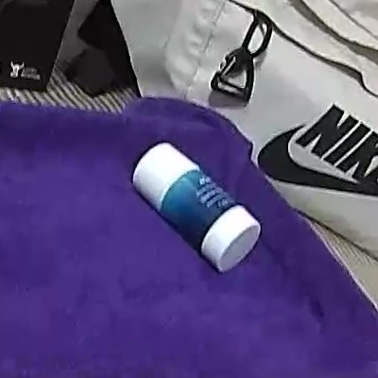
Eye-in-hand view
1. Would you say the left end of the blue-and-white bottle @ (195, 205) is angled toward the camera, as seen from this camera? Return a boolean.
False
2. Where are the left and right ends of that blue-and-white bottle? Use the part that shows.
(142, 155) and (245, 257)
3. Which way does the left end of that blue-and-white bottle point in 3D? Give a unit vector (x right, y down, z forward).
(-0.67, -0.62, 0.41)
